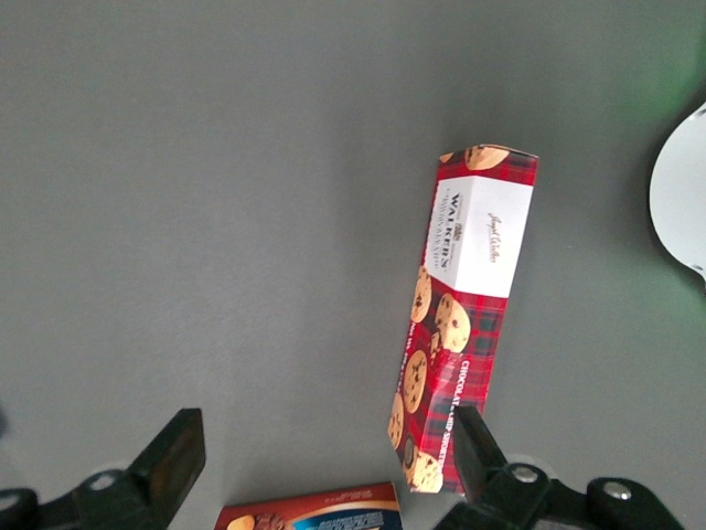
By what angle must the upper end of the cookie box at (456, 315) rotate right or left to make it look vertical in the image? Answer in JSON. {"turn": "left", "degrees": 14}
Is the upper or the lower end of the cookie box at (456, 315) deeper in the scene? the lower end
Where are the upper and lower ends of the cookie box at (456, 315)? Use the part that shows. (497, 146) and (412, 490)
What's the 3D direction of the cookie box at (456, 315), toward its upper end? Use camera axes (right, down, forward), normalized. [0.20, -0.97, -0.15]
